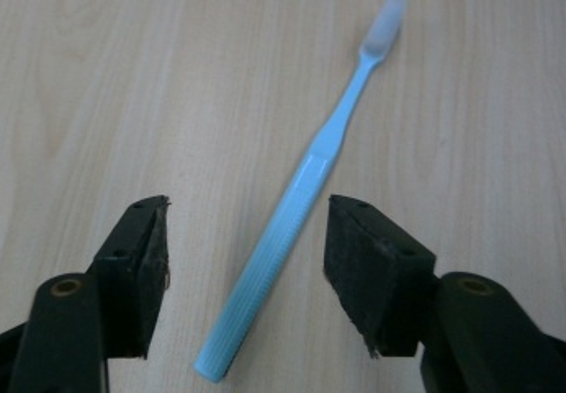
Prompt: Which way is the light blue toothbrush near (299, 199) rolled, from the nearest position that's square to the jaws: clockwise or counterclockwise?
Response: clockwise

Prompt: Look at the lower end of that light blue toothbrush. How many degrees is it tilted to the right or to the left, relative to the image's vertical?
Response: 28 deg to the left

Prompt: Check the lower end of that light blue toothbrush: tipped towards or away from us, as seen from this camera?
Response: towards us

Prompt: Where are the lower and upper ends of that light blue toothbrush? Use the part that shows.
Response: (205, 378) and (402, 0)

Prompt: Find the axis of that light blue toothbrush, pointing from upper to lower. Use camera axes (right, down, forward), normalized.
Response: [-0.45, 0.85, -0.27]

